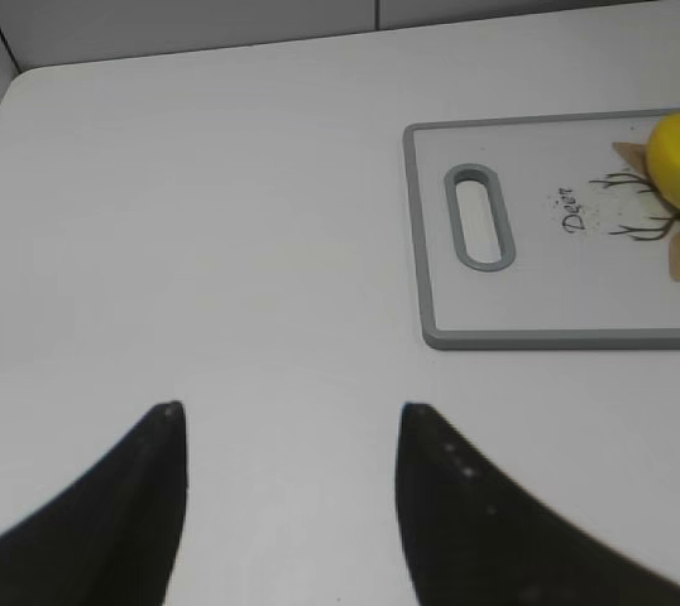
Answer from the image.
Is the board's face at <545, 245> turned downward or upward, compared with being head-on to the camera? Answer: Upward
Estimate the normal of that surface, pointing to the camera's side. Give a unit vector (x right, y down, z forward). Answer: x=-0.05, y=-0.61, z=-0.79
